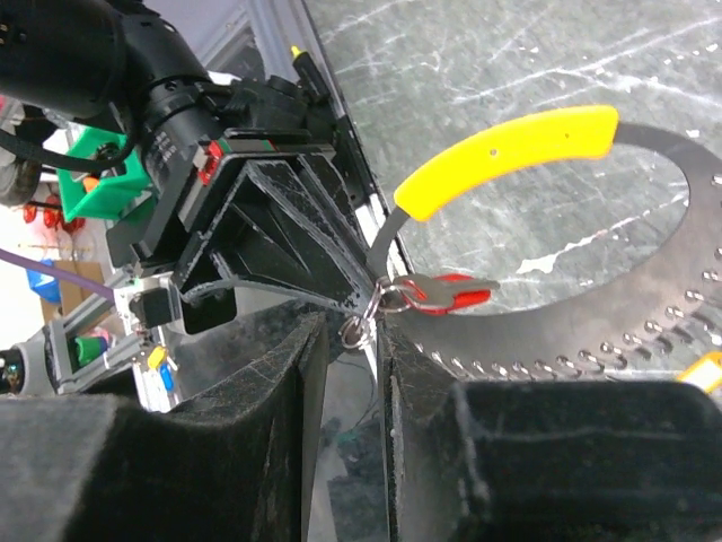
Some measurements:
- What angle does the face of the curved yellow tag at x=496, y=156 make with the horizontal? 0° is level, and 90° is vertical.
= 29°
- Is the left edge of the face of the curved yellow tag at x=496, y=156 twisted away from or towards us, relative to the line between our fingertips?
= away from us
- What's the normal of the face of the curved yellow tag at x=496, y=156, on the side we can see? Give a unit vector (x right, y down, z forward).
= x=-0.26, y=0.37, z=-0.89
